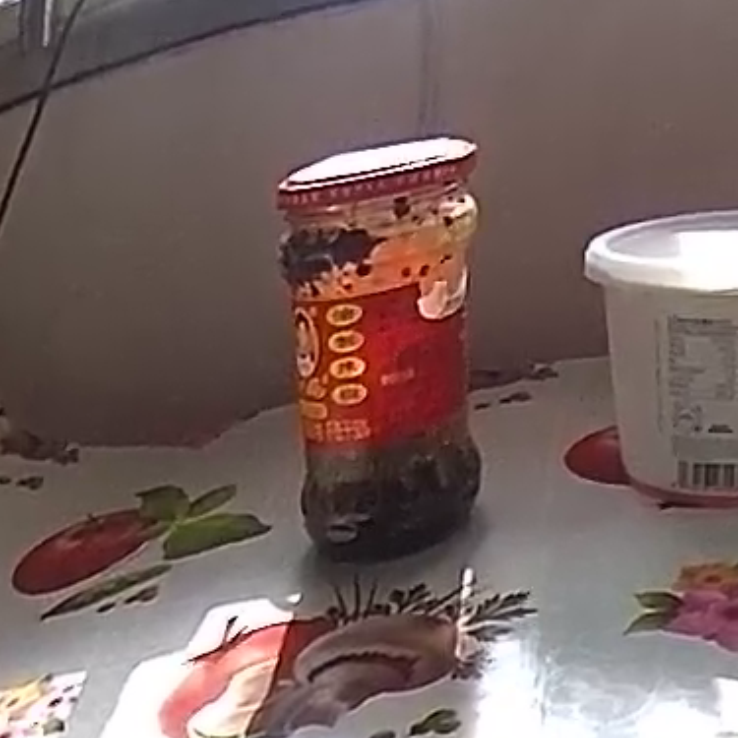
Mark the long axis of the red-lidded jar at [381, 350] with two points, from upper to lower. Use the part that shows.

[378, 146] and [399, 554]

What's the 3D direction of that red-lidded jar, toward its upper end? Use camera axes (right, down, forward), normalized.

(-0.14, -0.96, -0.26)

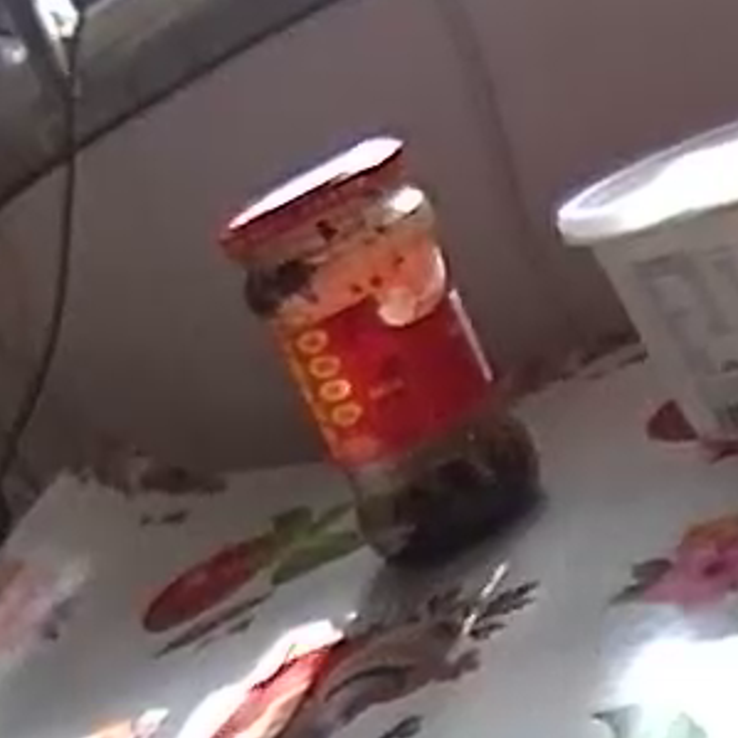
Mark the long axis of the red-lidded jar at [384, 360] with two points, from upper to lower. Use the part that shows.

[303, 172] and [472, 547]

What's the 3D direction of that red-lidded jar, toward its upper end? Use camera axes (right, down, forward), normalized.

(-0.44, -0.88, -0.18)

